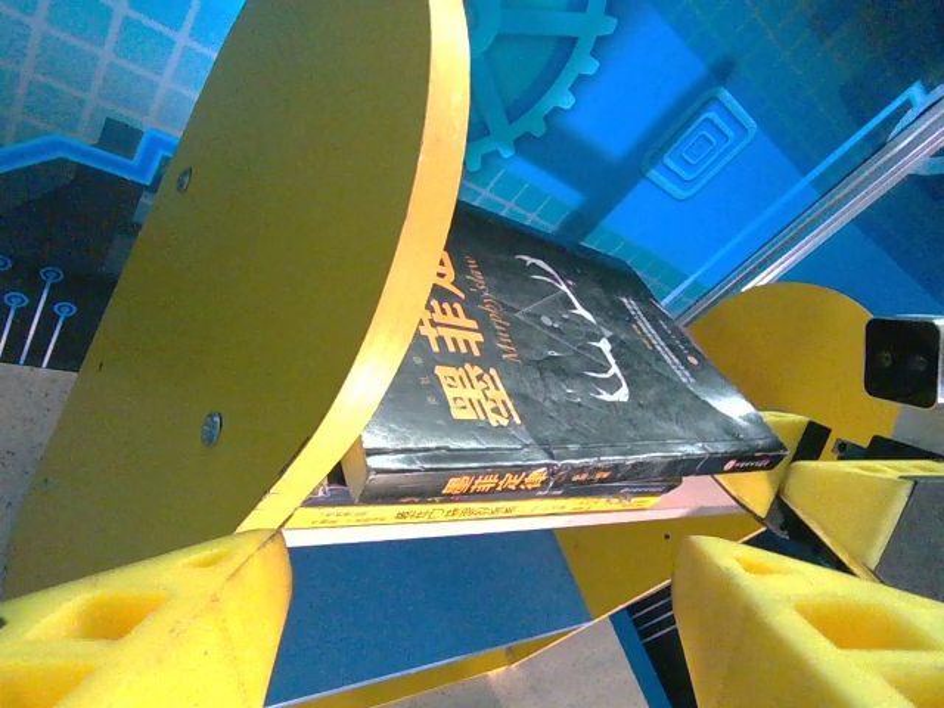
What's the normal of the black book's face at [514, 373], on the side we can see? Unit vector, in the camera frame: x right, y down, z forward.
[0.49, -0.65, -0.58]
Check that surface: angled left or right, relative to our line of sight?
Right.
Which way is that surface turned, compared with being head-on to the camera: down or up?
Up.
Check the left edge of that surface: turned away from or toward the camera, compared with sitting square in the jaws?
Toward.
